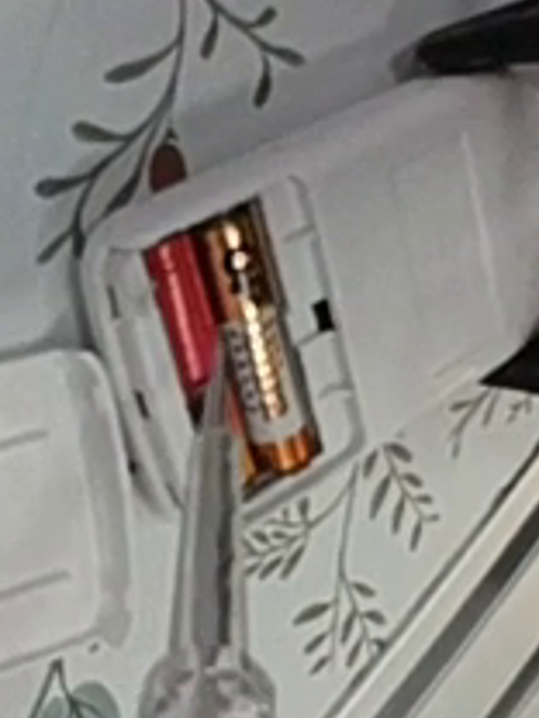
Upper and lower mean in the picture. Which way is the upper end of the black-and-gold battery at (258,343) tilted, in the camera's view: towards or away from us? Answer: Towards
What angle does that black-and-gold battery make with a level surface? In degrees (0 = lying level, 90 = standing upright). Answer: 1 degree
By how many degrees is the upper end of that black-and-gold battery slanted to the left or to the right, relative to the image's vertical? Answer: 13 degrees left
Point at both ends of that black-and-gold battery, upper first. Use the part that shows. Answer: (227,211) and (290,475)
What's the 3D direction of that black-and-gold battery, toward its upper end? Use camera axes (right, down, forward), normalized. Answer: x=-0.21, y=-0.91, z=-0.35
